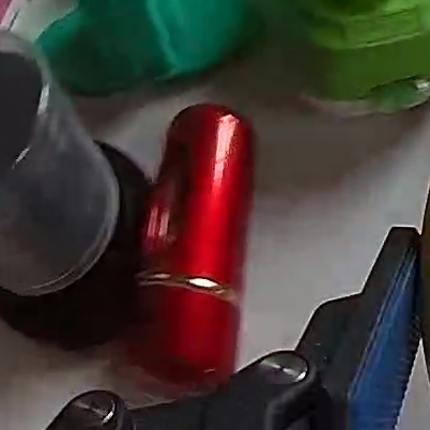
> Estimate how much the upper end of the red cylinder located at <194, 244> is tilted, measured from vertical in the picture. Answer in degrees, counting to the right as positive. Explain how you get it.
Ends: upper <213, 104>; lower <185, 385>
Result: 6
